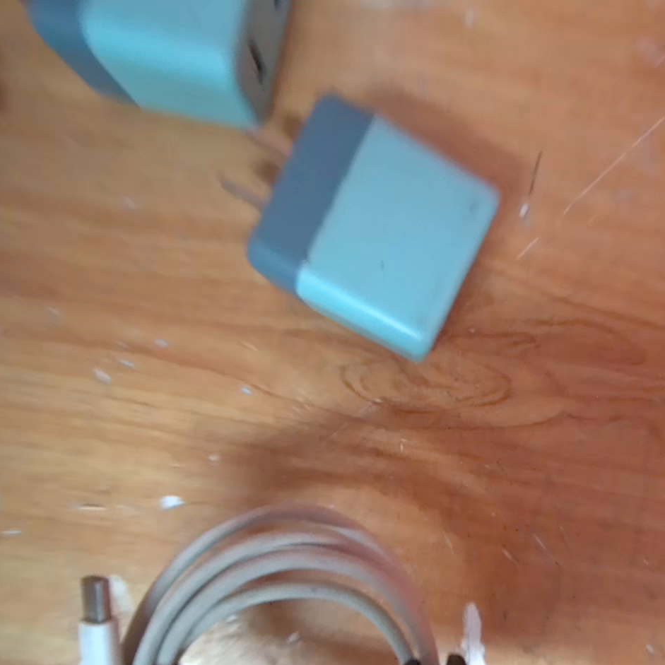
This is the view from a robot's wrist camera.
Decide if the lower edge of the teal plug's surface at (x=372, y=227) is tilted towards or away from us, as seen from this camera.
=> Towards
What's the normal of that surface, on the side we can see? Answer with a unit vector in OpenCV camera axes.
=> [-0.15, -0.17, -0.98]
